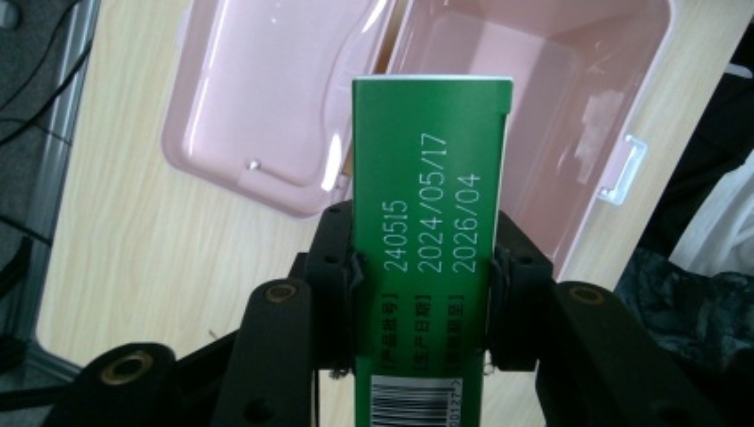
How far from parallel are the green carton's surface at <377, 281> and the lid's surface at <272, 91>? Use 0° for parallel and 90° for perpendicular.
12 degrees
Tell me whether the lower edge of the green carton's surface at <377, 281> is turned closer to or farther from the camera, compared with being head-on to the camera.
Farther
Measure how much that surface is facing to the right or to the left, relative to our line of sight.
Left by 3 degrees
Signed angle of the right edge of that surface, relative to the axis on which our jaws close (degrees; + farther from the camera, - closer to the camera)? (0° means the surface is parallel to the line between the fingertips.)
-3
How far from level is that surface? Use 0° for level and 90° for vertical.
5 degrees
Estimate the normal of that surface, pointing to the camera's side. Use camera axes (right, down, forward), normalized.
(-0.06, 0.21, -0.98)
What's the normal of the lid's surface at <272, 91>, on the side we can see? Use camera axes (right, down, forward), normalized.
(-0.21, 0.06, -0.98)
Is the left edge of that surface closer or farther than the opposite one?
Farther
